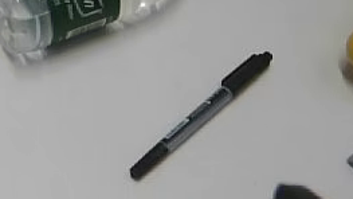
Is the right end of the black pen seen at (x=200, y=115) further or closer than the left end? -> further
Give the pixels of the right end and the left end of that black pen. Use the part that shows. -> (x=270, y=52) and (x=131, y=177)
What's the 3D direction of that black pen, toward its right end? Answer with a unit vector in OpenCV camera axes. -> (0.64, -0.56, 0.53)
